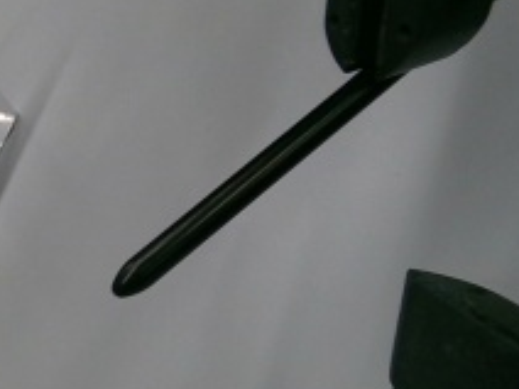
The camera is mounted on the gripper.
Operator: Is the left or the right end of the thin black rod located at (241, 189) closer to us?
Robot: The left end.
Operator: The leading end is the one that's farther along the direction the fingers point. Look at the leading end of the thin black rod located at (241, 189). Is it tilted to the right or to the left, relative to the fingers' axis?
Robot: To the right.
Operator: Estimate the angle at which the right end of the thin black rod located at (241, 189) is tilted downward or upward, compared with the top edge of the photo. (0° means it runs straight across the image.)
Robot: 40 deg upward.
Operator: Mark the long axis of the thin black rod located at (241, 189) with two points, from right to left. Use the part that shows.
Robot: (390, 65) and (115, 294)
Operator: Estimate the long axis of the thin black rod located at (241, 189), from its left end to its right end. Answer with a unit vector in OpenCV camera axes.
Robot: x=0.70, y=-0.60, z=0.37
